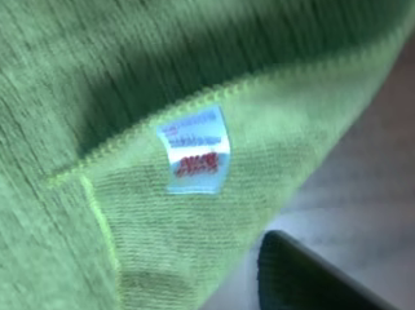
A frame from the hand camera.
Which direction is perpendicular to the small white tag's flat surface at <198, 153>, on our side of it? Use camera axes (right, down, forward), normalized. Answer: (-0.11, 0.50, -0.86)
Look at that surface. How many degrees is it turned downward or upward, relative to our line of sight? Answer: 30° downward
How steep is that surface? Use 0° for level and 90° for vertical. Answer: 4°
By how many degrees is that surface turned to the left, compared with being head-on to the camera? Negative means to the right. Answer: 8
